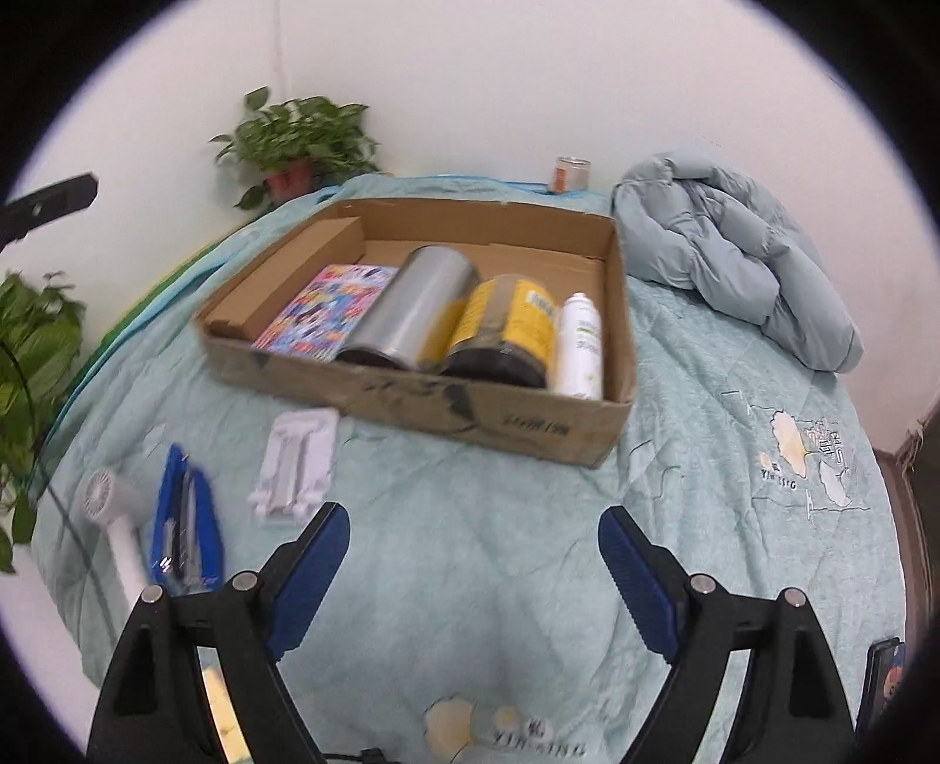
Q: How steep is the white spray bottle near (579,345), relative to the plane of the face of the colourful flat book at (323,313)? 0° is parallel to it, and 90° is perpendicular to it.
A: 0 degrees
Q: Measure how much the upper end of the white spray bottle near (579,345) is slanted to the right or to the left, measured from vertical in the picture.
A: 3 degrees right
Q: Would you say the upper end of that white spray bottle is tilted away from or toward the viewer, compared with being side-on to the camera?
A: Away
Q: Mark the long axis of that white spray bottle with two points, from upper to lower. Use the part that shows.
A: (581,292) and (576,398)
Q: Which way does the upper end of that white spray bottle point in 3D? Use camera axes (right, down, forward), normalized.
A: (0.25, -0.72, 0.65)
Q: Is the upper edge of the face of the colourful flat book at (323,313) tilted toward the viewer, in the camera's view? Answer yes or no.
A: No
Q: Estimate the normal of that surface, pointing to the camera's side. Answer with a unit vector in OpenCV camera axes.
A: (-0.02, -0.68, -0.73)
